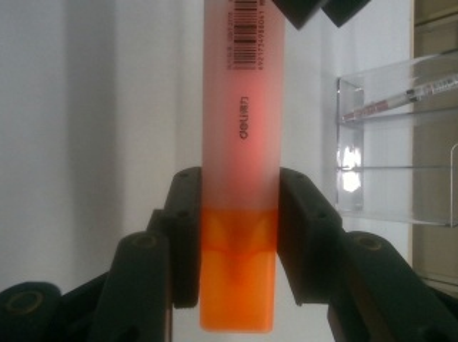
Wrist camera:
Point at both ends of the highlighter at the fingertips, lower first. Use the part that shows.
<231, 332> and <249, 0>

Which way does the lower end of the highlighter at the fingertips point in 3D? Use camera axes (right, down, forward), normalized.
(-0.05, 1.00, 0.06)

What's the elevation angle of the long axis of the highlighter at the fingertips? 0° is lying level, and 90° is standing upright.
4 degrees

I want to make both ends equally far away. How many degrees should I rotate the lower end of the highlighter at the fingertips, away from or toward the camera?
Turn it 4 degrees toward the camera

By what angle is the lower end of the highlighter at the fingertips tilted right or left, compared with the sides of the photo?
3 degrees left

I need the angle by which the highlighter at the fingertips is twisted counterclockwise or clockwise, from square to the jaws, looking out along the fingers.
2 degrees clockwise

